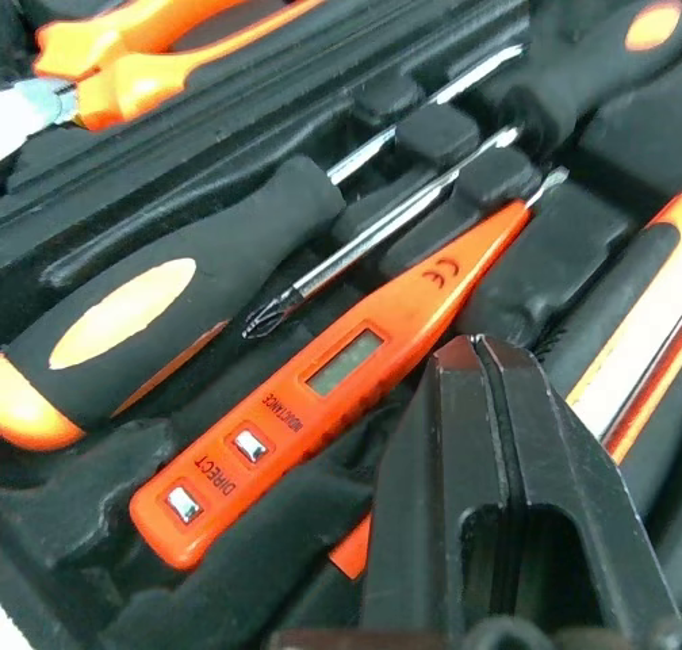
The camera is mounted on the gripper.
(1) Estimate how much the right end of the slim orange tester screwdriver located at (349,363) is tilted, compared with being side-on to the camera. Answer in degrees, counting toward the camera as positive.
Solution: -20
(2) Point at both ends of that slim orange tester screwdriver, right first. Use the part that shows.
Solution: (527,206) and (145,542)
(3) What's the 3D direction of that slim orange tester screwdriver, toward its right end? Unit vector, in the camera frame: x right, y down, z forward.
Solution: (0.73, -0.61, 0.31)
